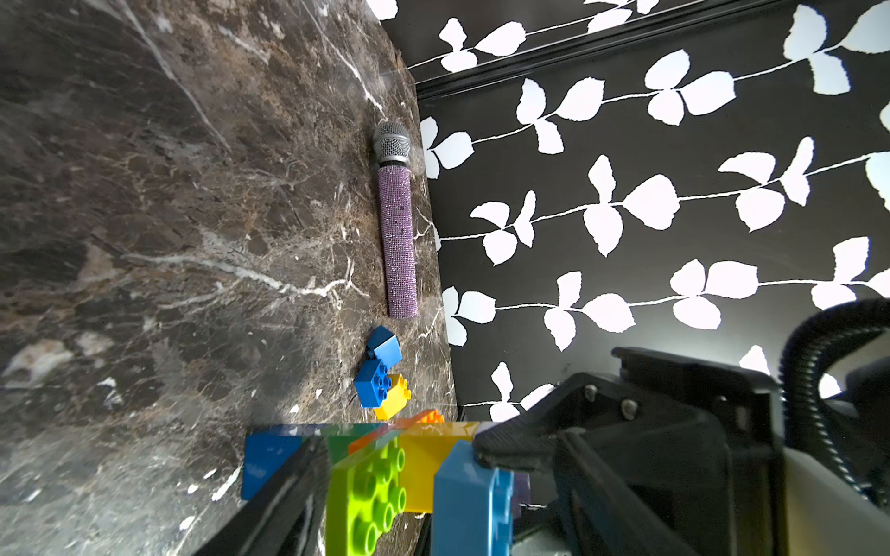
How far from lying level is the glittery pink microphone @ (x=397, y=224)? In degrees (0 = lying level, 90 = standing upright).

3°

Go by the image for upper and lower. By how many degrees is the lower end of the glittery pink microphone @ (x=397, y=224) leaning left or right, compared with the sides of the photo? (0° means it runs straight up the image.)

right by 4°

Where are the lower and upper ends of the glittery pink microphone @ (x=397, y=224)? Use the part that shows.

(x=403, y=318) and (x=390, y=121)

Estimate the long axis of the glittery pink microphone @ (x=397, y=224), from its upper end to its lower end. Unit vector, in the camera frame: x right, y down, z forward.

(0.07, 1.00, 0.02)

